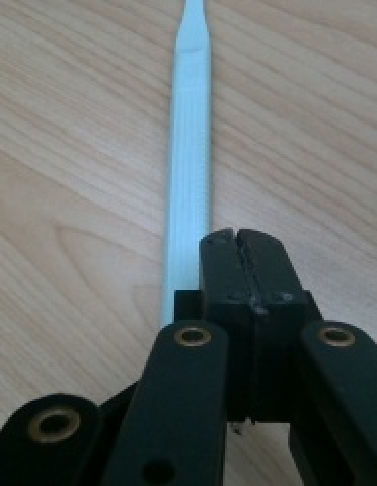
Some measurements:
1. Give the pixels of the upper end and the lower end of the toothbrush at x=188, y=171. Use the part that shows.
x=198, y=0 and x=179, y=325
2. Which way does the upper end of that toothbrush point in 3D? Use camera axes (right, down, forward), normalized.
[0.05, -0.92, 0.38]
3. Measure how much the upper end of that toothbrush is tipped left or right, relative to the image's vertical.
3 degrees right
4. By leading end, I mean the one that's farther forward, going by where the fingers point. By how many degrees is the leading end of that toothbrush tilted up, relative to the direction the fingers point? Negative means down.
49
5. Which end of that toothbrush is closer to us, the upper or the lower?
the lower end
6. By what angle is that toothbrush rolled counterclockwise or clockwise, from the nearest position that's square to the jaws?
3 degrees clockwise
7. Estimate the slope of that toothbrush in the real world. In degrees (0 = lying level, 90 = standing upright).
1 degree
